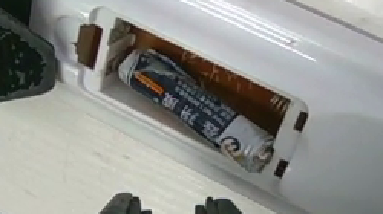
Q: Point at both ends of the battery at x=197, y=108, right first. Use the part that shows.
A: x=269, y=161 and x=126, y=55
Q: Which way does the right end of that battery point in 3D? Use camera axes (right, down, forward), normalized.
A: [0.75, 0.56, -0.34]
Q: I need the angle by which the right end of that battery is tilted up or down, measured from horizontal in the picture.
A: 37 degrees down.
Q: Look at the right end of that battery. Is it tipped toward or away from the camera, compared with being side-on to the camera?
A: Toward the camera.
